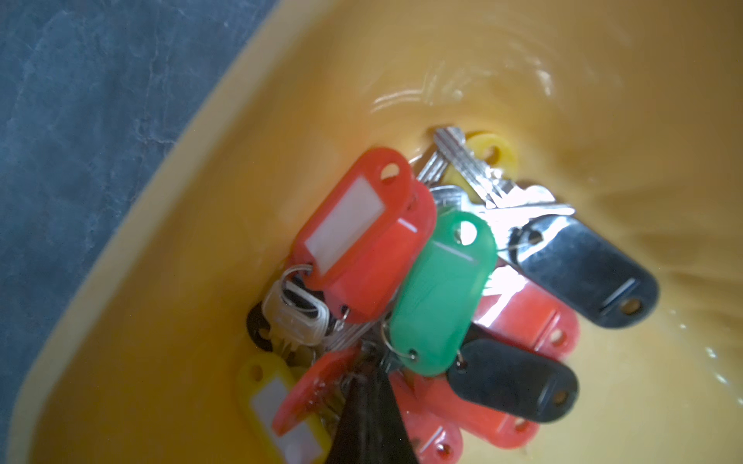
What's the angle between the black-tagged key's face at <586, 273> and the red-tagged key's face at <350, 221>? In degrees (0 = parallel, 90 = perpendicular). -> 20 degrees
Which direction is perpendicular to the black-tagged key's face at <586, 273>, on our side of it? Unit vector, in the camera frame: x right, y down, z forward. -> x=-0.14, y=0.15, z=-0.98
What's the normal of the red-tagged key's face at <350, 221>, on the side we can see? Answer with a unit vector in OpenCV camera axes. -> x=-0.41, y=-0.06, z=-0.91
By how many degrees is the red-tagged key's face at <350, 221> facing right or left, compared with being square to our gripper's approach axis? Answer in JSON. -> {"direction": "left", "degrees": 28}
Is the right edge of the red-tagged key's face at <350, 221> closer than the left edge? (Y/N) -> Y
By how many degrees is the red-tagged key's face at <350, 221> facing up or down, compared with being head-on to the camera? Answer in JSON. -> {"direction": "up", "degrees": 6}
